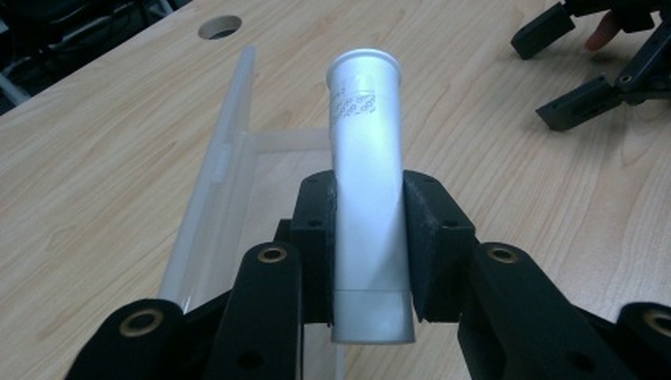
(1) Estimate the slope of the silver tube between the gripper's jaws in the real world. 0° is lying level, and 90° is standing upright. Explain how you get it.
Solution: Ends: upper (360, 49); lower (377, 343)
Axis, lower to upper (right, down, forward): [-0.02, -0.94, 0.35]
Up: [-0.12, -0.58, -0.81]
Result: 15°
